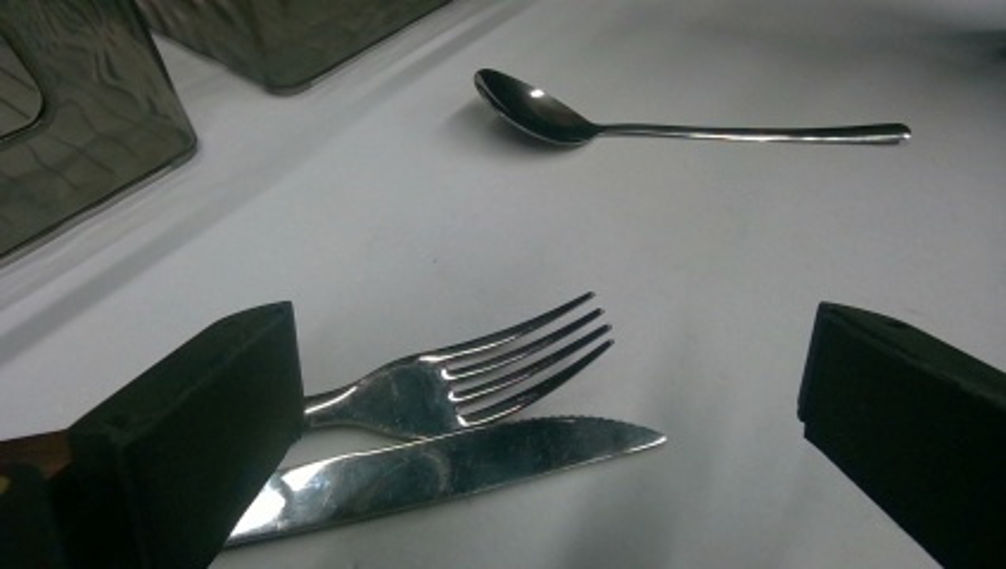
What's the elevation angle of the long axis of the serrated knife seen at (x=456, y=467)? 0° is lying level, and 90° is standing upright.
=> 1 deg.
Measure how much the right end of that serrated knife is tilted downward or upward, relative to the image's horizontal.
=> Up by 13 deg.
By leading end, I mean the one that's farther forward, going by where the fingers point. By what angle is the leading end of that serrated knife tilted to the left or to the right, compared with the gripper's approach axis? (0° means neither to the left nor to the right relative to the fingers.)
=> Right by 75 deg.
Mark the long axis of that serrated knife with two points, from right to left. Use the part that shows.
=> (x=658, y=420) and (x=227, y=519)
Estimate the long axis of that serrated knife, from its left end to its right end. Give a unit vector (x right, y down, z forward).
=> [0.96, -0.15, 0.23]
